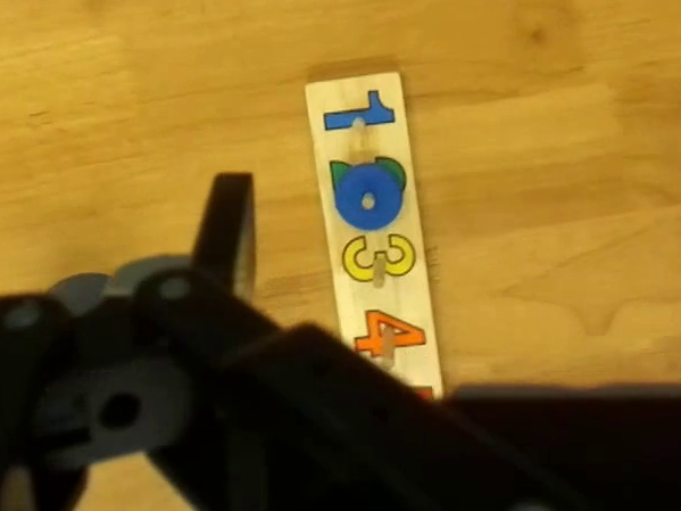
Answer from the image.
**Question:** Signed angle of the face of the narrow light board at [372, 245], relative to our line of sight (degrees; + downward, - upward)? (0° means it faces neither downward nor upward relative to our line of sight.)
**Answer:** 17

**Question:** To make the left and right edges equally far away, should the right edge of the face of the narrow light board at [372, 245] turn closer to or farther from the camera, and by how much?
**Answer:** Turn it farther from the camera by 3°

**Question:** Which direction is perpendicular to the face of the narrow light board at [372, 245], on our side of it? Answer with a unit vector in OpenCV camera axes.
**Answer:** x=-0.08, y=0.30, z=-0.95

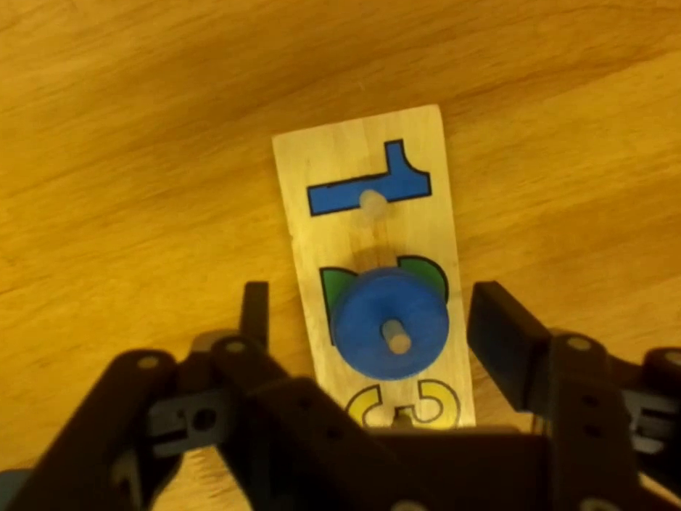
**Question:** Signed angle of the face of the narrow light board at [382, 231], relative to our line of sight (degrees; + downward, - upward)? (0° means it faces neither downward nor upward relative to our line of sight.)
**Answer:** 11

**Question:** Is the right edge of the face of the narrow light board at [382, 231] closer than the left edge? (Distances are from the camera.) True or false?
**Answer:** False

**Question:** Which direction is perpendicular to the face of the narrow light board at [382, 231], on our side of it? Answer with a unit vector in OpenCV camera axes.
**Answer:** x=0.09, y=0.24, z=-0.97

